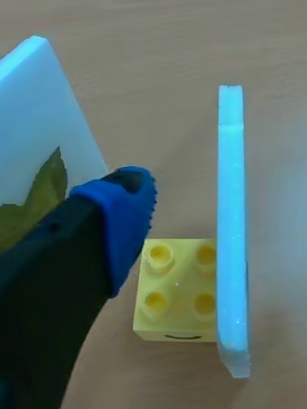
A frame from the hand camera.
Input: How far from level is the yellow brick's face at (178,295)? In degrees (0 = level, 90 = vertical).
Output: 3°
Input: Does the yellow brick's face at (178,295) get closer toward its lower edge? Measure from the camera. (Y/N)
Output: Y
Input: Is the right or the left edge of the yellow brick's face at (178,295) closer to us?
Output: The right edge
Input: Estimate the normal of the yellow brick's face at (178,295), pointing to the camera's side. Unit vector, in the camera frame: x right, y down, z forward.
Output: (-0.19, -0.41, -0.89)
